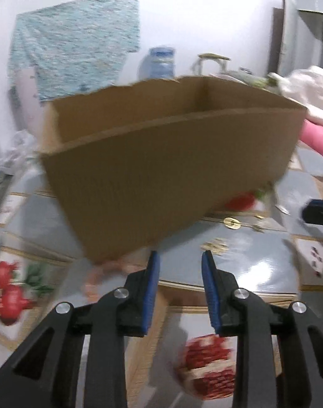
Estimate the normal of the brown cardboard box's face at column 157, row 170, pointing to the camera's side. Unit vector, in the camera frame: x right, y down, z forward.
[0.48, 0.62, -0.62]
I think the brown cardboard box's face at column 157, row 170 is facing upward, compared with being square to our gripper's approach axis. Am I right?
no
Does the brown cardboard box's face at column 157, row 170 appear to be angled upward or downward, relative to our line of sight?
down
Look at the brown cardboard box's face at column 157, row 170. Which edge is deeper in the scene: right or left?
right
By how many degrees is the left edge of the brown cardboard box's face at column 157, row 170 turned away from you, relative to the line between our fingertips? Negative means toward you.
-32
